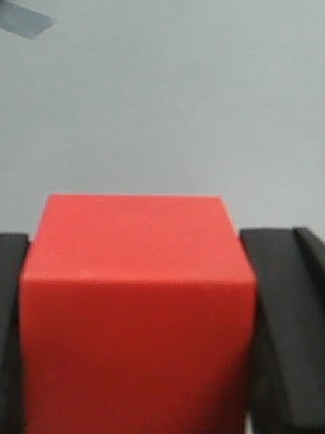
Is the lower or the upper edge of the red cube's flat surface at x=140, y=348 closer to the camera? upper
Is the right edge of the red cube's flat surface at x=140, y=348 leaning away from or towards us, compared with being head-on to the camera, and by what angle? towards by 3°
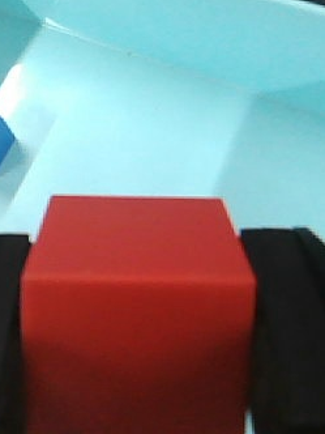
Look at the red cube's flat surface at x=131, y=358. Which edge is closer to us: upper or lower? upper
